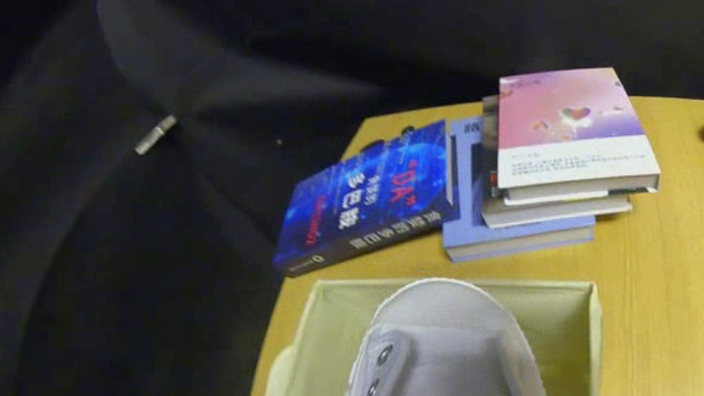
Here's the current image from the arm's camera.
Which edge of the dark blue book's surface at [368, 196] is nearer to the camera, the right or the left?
right
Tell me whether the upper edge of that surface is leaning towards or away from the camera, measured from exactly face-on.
away
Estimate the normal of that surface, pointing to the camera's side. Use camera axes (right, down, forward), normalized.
x=-0.60, y=-0.58, z=-0.55
